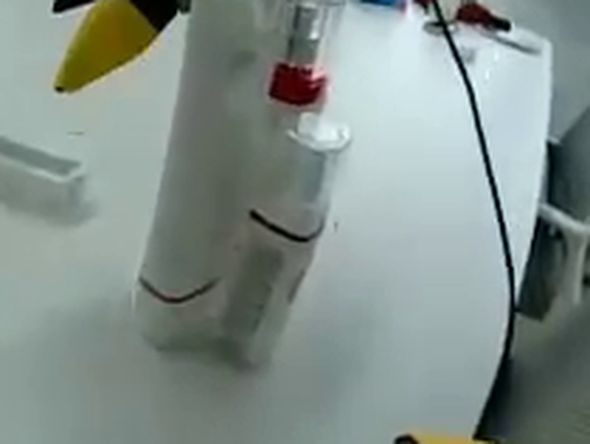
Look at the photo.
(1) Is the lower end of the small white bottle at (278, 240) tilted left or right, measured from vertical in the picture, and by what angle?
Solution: left by 16 degrees
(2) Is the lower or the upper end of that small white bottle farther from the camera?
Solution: lower
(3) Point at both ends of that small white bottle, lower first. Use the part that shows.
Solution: (237, 362) and (311, 115)
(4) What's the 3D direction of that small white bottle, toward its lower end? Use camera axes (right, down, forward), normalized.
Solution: x=-0.25, y=0.83, z=0.50
